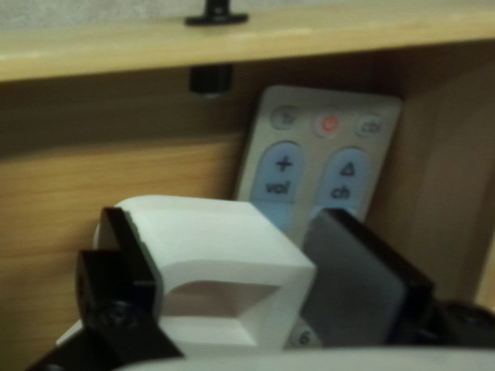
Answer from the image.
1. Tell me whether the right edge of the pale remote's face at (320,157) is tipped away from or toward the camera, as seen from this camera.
away from the camera
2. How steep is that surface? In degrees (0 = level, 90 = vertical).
8 degrees
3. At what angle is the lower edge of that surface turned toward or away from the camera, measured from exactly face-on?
away from the camera by 15 degrees
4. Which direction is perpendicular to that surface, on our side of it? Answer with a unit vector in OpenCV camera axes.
(0.40, 0.27, -0.88)
